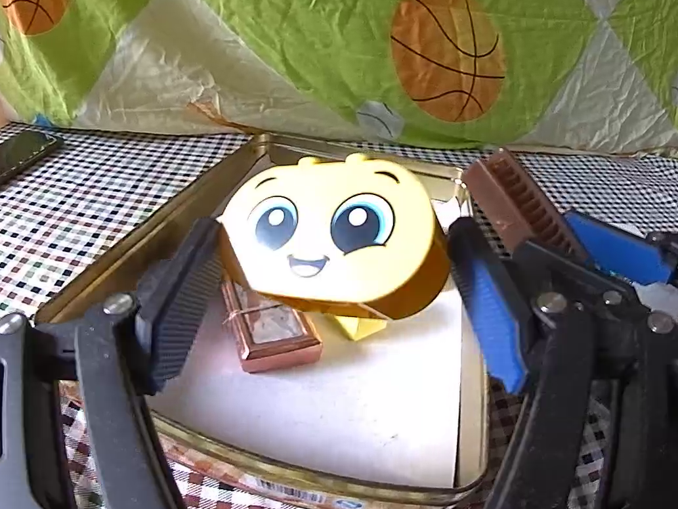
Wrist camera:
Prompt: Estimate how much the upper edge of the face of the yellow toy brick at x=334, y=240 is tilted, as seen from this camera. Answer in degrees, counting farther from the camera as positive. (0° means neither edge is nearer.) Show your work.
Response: Normal (right, down, forward): [-0.30, -0.34, -0.89]
Result: 23

